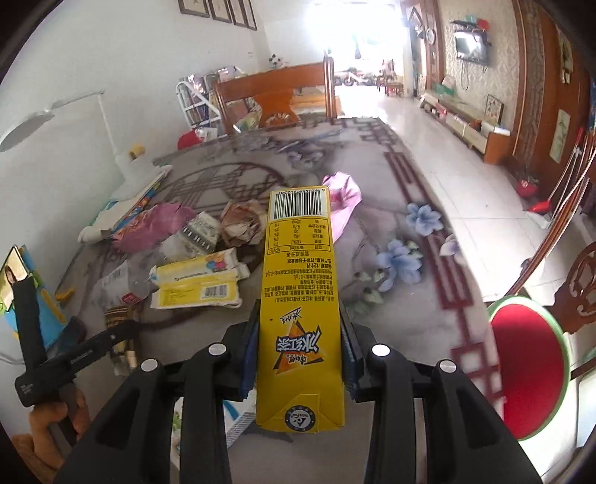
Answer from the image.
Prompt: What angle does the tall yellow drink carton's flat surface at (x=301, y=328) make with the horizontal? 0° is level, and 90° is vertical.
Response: 17°.

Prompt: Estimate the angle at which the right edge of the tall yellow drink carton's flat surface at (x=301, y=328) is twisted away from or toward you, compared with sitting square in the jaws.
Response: 6° toward.

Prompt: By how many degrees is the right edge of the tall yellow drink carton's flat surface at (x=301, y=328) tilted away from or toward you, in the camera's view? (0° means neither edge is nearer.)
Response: 5° toward.

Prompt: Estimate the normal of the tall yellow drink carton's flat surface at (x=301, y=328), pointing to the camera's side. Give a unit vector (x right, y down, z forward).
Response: x=-0.10, y=-0.45, z=-0.89

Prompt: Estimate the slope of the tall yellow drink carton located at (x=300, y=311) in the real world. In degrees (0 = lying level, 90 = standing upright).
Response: 16°.

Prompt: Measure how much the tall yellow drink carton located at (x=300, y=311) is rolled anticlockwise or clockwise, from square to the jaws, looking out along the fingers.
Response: 3° anticlockwise.

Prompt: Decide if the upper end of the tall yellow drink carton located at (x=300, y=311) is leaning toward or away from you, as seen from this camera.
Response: Away.

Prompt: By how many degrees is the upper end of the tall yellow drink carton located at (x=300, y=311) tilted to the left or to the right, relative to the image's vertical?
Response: 2° left.

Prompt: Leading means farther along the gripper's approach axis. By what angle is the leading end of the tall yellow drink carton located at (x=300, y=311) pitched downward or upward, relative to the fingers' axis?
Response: 50° up.

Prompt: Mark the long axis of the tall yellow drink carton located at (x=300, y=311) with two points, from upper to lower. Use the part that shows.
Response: (x=296, y=185) and (x=305, y=434)

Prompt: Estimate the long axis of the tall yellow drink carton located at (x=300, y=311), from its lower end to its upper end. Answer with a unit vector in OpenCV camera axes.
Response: x=-0.03, y=-0.88, z=0.47

